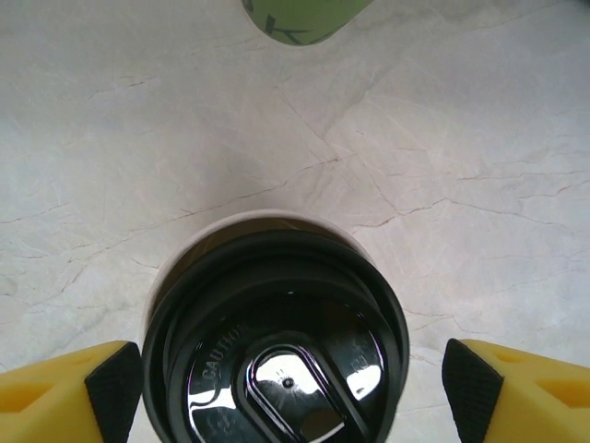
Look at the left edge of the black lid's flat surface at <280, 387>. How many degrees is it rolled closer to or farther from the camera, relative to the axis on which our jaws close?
Closer by 11°
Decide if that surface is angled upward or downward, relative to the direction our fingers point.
Up
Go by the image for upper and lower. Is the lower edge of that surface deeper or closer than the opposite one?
Deeper
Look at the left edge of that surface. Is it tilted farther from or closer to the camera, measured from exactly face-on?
Closer
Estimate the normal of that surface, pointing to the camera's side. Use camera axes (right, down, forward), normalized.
x=0.21, y=0.10, z=-0.97
